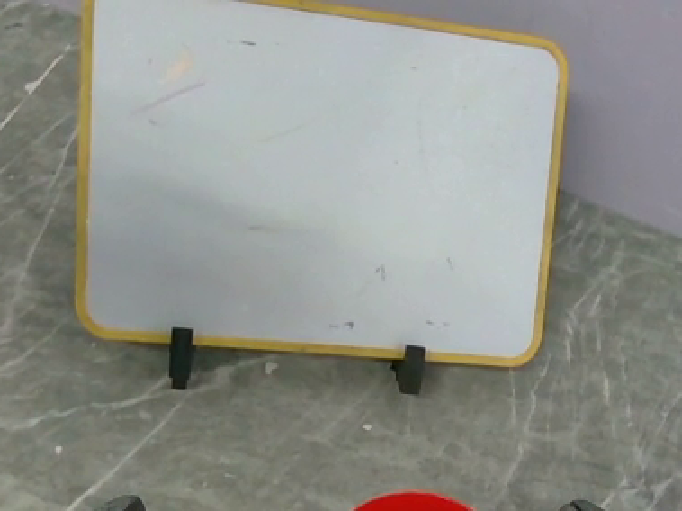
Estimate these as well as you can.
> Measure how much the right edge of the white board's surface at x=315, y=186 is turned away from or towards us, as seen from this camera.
5 degrees away
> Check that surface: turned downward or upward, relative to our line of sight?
up
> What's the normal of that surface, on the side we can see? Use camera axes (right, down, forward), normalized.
(0.12, -0.09, -0.99)
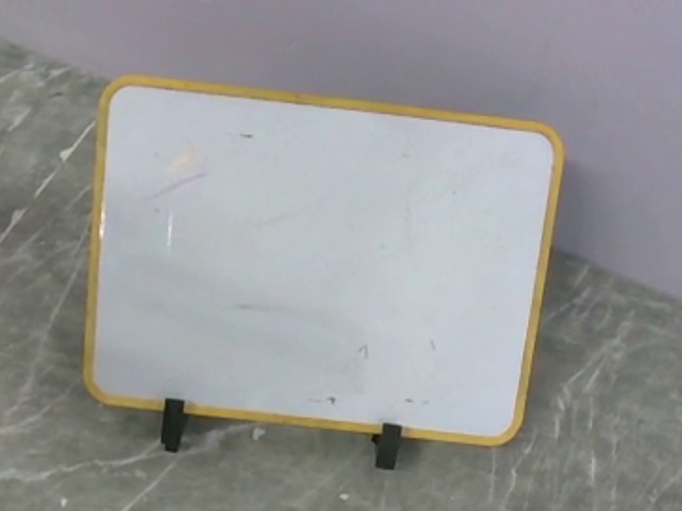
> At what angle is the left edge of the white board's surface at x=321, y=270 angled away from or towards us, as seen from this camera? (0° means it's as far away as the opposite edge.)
1 degree towards
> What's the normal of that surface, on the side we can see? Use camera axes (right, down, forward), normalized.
(0.04, -0.07, -1.00)
